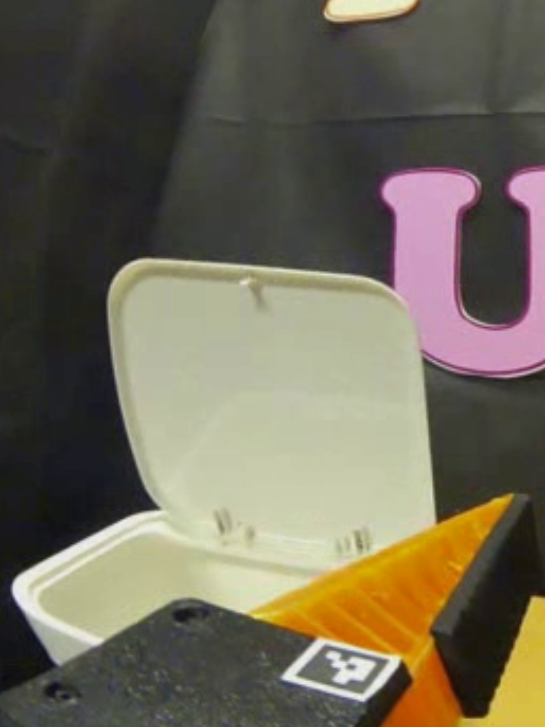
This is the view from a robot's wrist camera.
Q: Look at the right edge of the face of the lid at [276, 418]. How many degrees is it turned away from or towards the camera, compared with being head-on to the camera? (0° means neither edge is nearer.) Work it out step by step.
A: Normal (right, down, forward): [-0.36, 0.27, -0.89]
Result: towards the camera by 22 degrees
